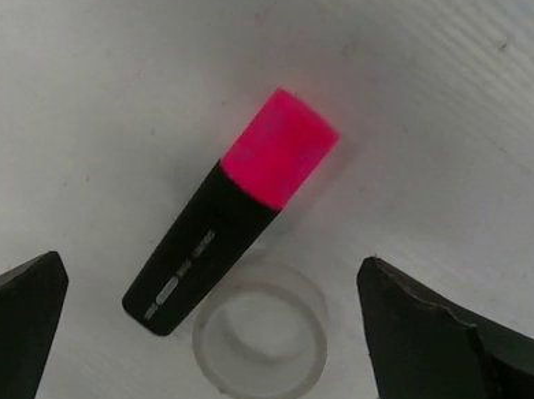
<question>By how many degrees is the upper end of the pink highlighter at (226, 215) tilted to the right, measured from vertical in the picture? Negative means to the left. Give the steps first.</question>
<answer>Ends: upper (309, 107); lower (143, 325)
Result: 37</answer>
